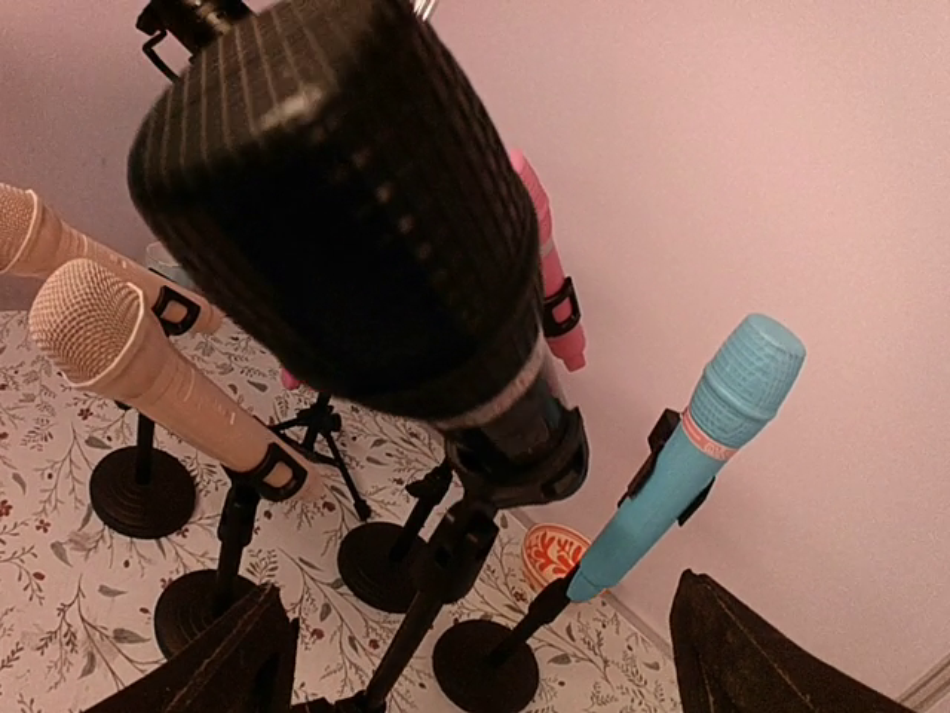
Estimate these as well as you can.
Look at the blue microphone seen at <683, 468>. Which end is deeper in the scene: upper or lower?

Lower.

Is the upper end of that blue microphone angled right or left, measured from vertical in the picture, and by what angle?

38 degrees right.

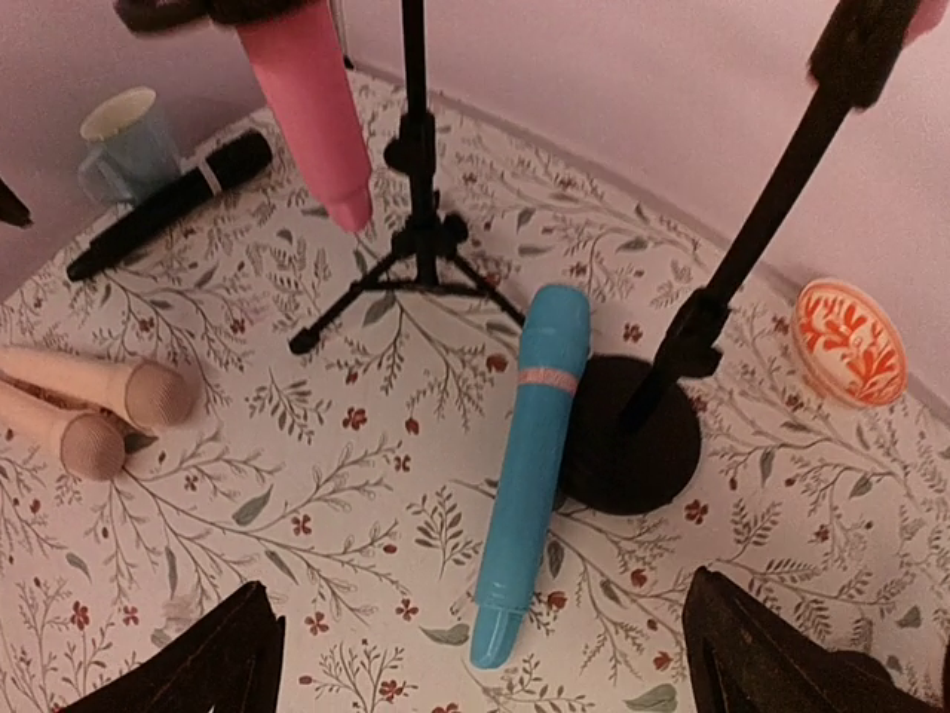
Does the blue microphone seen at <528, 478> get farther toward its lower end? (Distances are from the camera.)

No.

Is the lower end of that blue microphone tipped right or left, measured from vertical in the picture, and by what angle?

11 degrees left.

